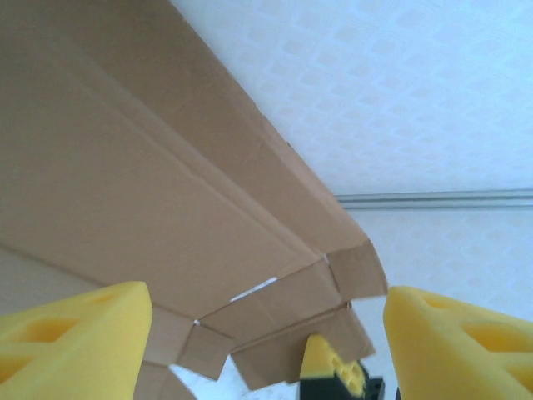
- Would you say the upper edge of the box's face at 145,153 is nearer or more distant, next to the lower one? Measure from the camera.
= Nearer
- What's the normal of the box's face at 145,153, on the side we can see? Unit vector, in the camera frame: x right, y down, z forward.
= x=0.17, y=0.77, z=-0.61
